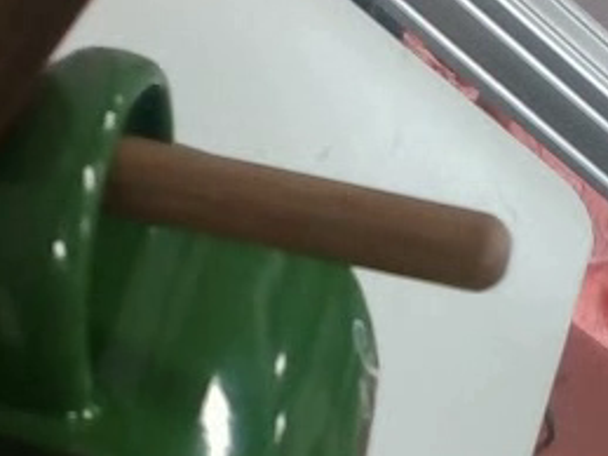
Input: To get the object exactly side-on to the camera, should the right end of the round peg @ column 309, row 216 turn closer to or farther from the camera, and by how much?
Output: Turn it farther from the camera by 13°.
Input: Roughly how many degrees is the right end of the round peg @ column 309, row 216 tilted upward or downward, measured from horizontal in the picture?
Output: Downward by 13°.
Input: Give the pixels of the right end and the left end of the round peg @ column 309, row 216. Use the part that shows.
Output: column 509, row 262 and column 110, row 169
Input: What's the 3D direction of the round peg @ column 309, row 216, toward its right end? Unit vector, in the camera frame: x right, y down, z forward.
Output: x=0.95, y=0.23, z=-0.22
